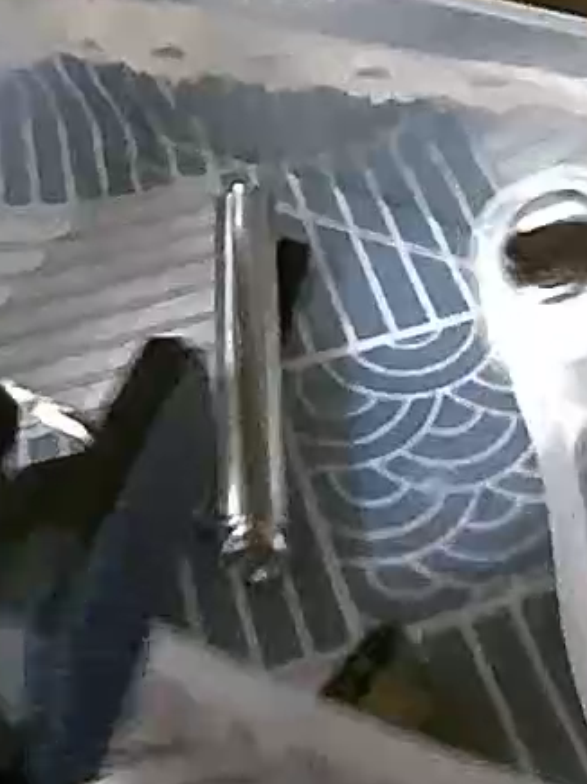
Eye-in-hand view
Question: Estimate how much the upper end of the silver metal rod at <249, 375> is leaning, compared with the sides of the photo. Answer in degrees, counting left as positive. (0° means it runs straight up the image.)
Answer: 2

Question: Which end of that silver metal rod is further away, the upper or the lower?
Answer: the upper end

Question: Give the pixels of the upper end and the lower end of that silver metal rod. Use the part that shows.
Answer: <246, 170> and <258, 579>

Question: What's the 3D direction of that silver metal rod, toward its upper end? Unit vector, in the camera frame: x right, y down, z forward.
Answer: x=-0.04, y=-0.81, z=0.59

